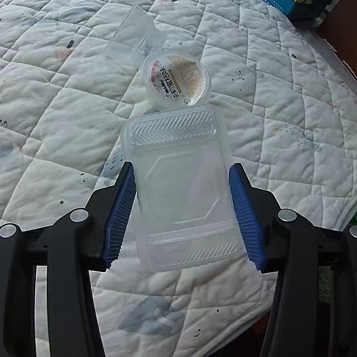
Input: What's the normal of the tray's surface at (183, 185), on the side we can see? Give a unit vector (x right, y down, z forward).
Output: x=0.19, y=-0.06, z=-0.98
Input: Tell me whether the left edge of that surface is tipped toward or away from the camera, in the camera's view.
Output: toward
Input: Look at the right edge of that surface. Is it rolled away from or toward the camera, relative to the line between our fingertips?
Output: away
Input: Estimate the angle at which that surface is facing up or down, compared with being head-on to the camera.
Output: up by 2 degrees
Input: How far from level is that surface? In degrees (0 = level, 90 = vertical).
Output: 13 degrees
